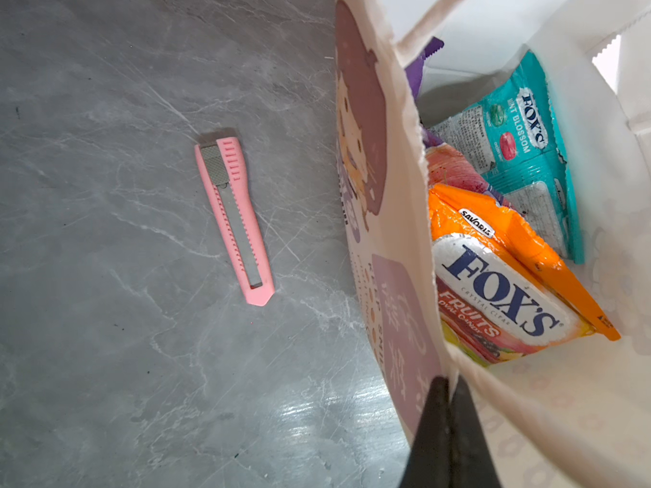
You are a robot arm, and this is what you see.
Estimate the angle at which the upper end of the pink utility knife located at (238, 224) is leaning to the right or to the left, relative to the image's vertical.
left by 17 deg
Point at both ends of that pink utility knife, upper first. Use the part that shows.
(213, 139) and (262, 305)
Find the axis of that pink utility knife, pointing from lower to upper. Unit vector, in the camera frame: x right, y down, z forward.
[-0.27, -0.96, -0.11]
